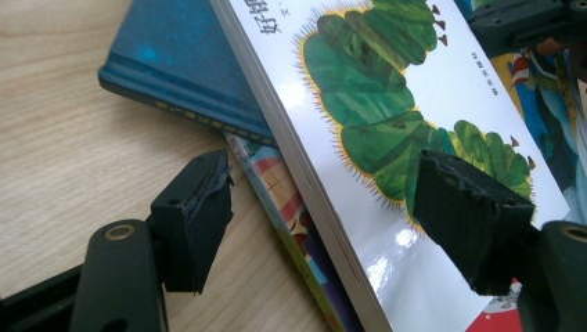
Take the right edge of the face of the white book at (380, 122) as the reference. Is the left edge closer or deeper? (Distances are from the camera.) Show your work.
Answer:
Normal (right, down, forward): x=0.38, y=-0.25, z=-0.89
Result: closer
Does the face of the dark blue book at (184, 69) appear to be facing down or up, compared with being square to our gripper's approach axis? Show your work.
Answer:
Normal (right, down, forward): x=0.40, y=-0.27, z=-0.88
Fingers: x=0.00, y=-0.32, z=0.95
Result: up
